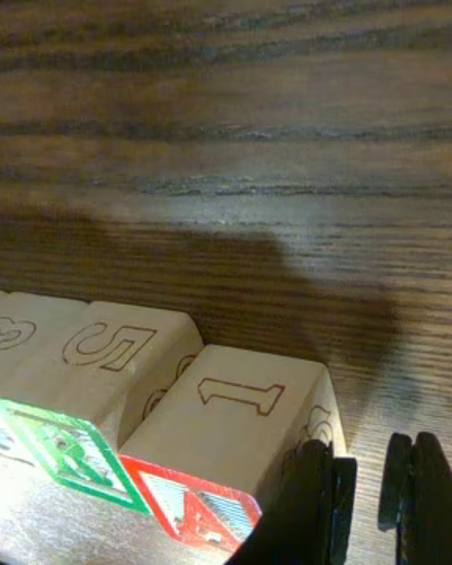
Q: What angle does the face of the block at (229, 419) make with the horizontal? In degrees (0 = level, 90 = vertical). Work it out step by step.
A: Normal (right, down, forward): (-0.26, -0.81, -0.53)
Up: (-0.52, 0.57, -0.64)
Result: 90°
